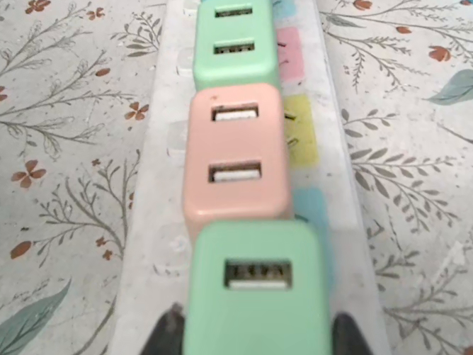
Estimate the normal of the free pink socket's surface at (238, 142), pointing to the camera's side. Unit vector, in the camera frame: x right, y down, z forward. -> x=-0.13, y=-0.56, z=-0.82
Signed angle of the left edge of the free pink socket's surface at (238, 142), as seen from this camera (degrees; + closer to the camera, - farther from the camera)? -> -9
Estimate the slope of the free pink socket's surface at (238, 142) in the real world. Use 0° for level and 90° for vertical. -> 1 degree
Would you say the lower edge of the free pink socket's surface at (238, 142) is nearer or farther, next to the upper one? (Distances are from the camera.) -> nearer
